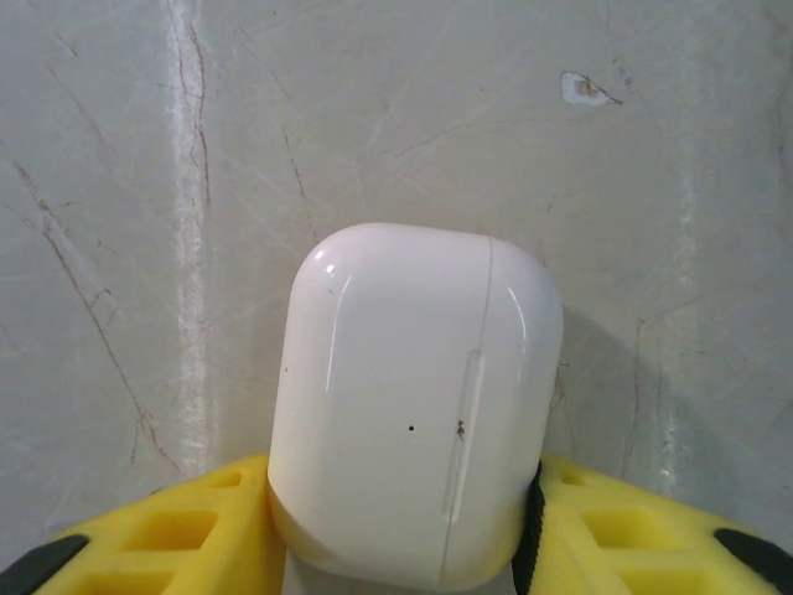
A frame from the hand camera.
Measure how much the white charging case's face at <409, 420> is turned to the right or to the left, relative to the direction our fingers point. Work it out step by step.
Normal (right, down, forward): x=-0.04, y=0.05, z=-1.00
Fingers: x=-0.01, y=-0.44, z=0.90
Result: left by 2°
